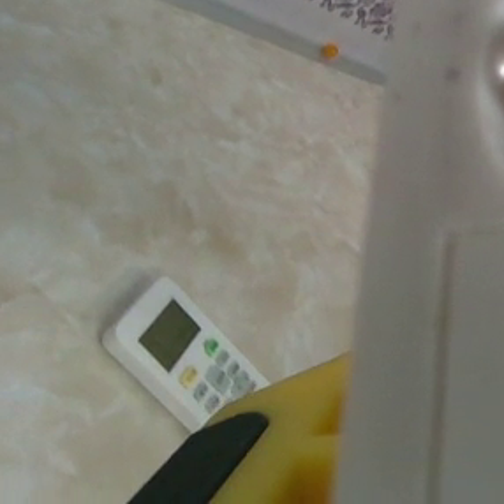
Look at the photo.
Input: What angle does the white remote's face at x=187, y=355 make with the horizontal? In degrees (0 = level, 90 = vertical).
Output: 1 degree
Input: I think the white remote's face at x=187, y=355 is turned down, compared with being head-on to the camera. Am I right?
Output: No
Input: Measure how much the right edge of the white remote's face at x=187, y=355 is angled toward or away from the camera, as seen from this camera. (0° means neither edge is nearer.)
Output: Away from the camera by 40 degrees
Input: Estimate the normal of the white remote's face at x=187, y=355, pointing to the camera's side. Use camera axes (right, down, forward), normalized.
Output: (0.66, -0.38, -0.64)
